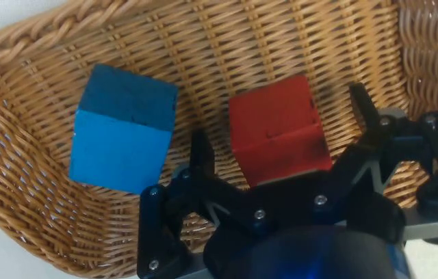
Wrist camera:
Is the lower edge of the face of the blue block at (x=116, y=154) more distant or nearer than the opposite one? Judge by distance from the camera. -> More distant
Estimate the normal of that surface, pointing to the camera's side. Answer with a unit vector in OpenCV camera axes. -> x=0.01, y=0.59, z=-0.81
